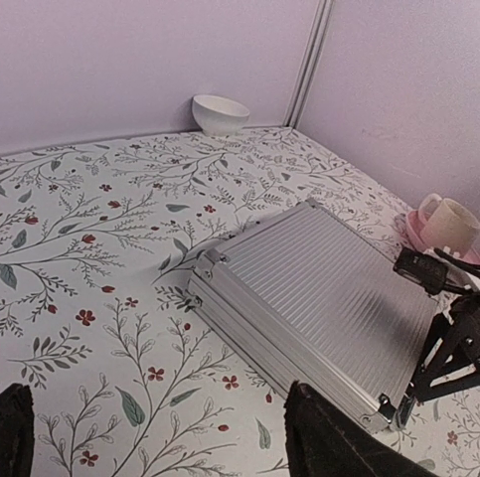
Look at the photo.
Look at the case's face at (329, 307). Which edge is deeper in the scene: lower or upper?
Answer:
the upper edge
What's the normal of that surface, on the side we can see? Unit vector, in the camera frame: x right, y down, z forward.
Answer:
x=0.30, y=-0.76, z=-0.58
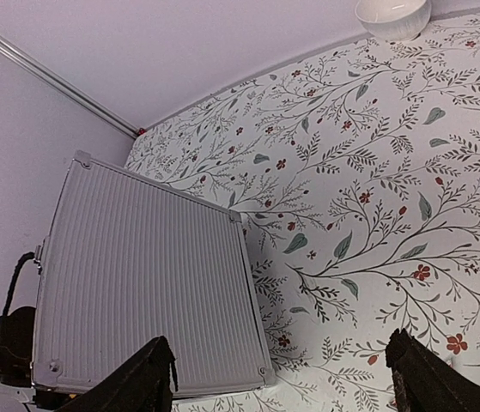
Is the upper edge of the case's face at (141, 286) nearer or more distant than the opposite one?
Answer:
more distant
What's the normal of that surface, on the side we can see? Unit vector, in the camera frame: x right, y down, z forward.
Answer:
x=0.62, y=-0.50, z=-0.60
